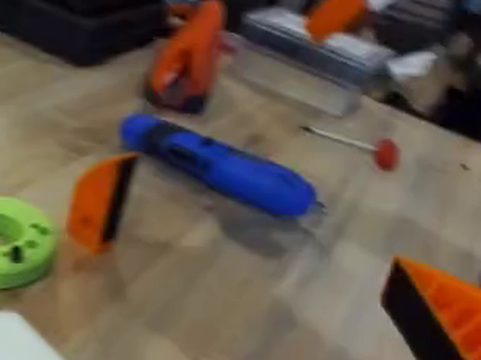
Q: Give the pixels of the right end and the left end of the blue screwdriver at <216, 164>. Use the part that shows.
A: <313, 206> and <122, 122>
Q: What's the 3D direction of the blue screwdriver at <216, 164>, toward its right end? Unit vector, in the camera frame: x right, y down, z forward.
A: (0.89, 0.41, -0.18)
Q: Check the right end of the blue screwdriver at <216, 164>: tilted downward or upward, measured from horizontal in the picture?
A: downward
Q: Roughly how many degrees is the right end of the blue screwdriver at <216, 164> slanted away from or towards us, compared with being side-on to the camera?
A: towards us by 14°
